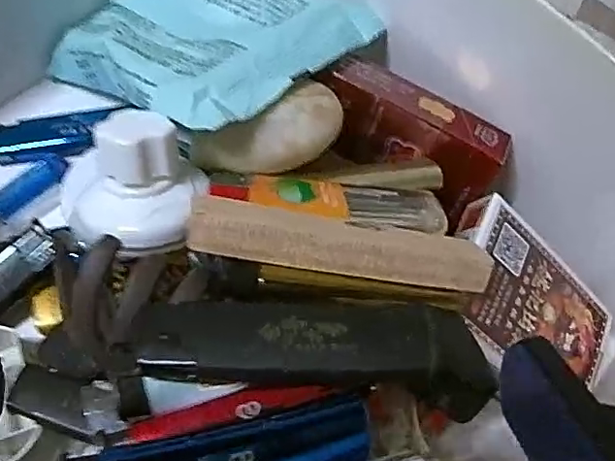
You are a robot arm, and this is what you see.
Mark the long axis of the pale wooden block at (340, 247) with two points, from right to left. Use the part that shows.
(490, 272) and (189, 220)
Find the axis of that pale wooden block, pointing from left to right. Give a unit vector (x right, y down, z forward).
x=0.96, y=0.18, z=0.23
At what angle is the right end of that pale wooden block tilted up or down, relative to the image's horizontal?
Down by 10 deg.
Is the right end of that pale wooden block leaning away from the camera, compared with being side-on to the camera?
Yep.
